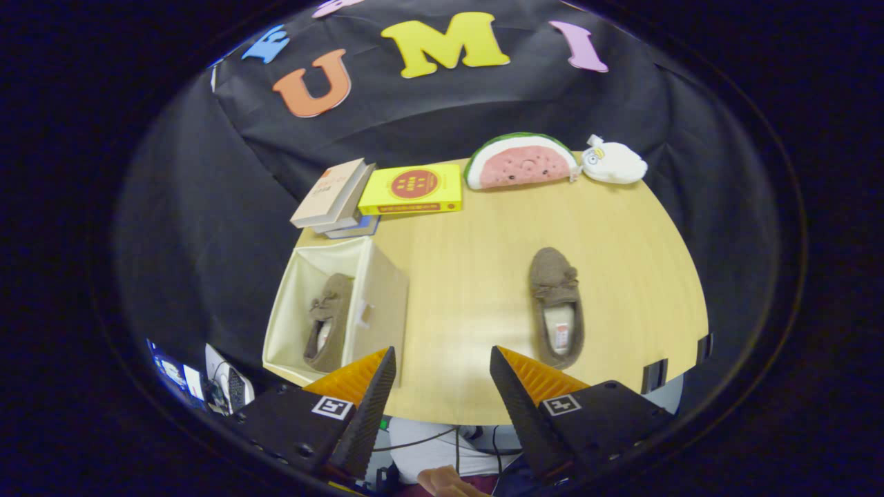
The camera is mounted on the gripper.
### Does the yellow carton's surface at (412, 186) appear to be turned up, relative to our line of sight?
yes

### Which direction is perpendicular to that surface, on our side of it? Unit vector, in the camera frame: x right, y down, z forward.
x=-0.06, y=-0.50, z=-0.86

